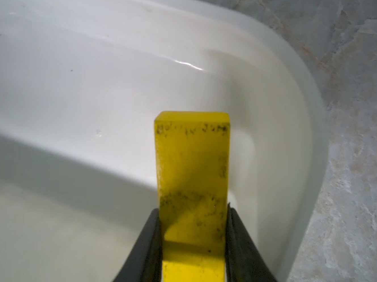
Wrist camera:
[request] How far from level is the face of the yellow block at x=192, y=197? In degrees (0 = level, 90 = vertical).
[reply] 4°
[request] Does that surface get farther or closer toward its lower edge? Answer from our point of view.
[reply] farther
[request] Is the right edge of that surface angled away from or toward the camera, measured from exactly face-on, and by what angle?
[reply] toward by 4°
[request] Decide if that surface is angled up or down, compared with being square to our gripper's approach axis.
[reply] up
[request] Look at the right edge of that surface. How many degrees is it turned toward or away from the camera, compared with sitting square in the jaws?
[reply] toward by 3°
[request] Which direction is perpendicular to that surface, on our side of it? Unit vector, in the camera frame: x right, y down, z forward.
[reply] [-0.07, 0.32, -0.95]
